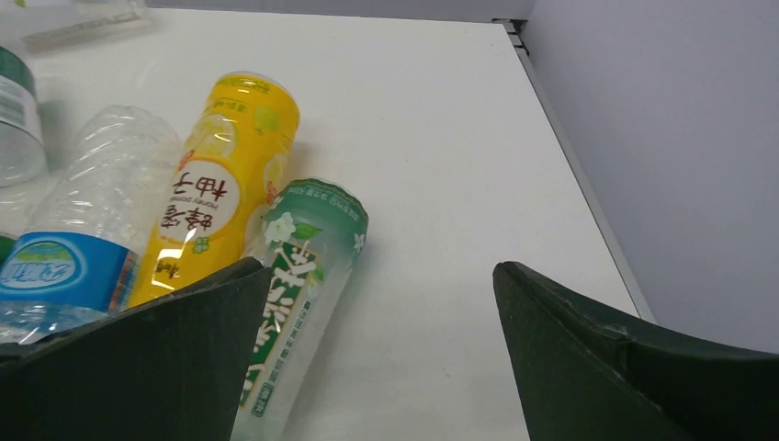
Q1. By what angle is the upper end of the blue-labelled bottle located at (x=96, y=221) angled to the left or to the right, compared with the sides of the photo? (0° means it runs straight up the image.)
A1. to the right by 24 deg

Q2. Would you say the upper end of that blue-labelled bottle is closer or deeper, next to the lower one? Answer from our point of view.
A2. deeper

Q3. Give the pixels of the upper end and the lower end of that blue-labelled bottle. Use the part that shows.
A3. (x=146, y=111) and (x=39, y=347)

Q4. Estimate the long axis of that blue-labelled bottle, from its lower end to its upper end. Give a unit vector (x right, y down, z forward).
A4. [-0.15, -0.75, 0.65]

